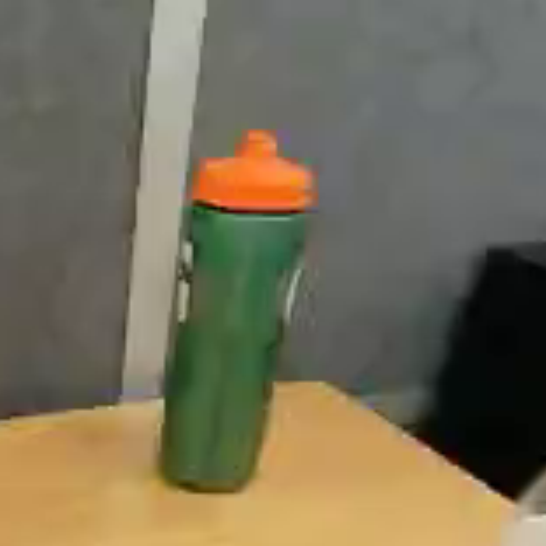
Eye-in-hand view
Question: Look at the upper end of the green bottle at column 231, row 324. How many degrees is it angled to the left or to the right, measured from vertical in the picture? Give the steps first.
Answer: Ends: upper column 261, row 131; lower column 204, row 490
Result: right by 9°

